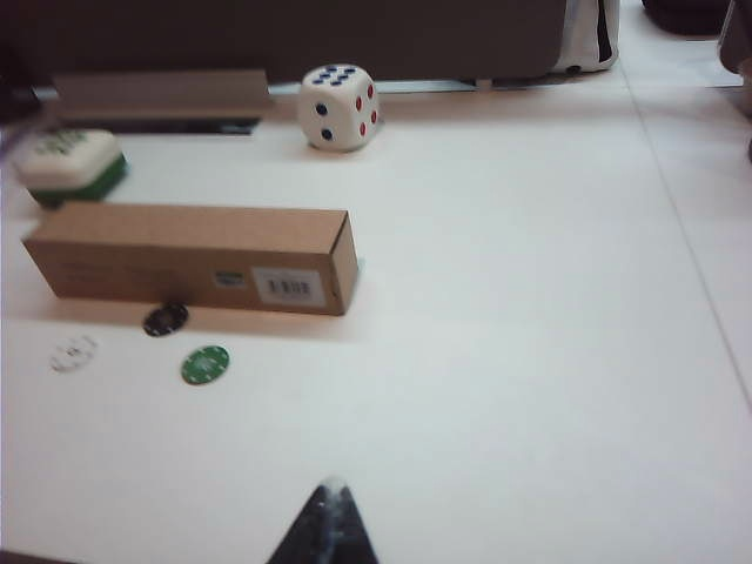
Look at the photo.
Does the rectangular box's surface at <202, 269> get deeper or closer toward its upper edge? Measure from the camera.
closer
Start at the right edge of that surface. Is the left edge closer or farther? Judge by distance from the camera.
farther
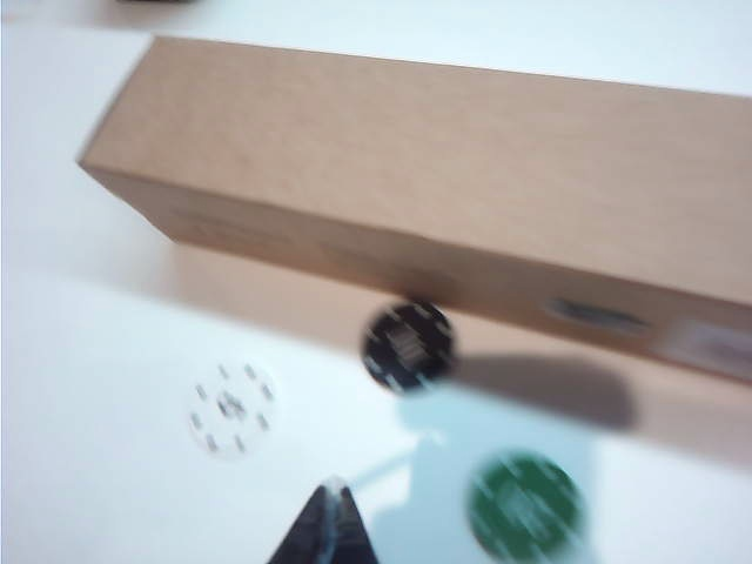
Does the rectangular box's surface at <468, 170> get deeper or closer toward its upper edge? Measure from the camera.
deeper
